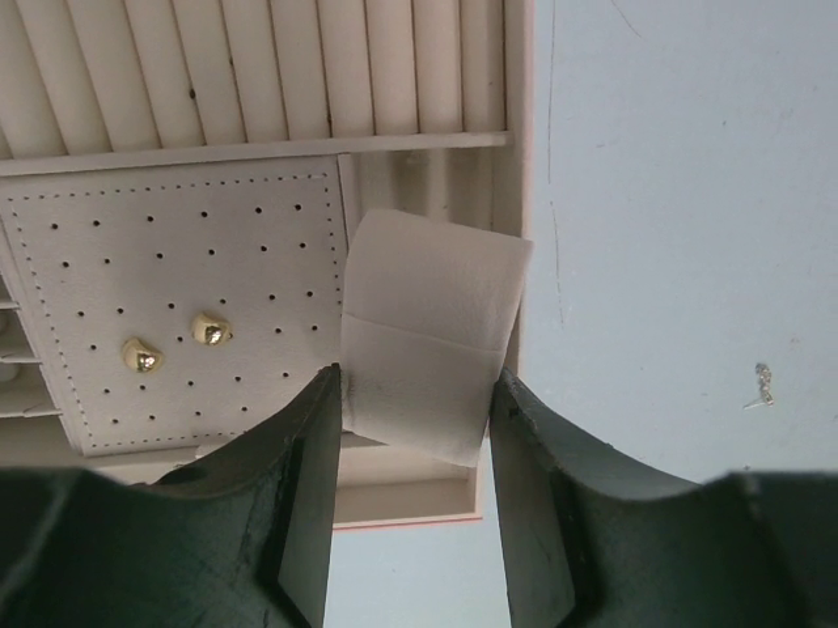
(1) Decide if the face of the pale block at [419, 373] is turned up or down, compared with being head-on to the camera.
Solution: Down
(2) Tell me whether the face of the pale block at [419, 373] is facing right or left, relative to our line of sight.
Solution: Left
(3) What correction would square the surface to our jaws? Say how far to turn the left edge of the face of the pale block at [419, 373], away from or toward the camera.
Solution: Turn it toward the camera by 13°
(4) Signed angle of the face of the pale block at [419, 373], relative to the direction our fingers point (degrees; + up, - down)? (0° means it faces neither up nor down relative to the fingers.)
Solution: 31
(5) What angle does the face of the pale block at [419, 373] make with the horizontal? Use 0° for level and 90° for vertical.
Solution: 17°
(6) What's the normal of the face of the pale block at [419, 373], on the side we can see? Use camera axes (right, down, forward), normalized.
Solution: [-0.24, 0.33, -0.92]
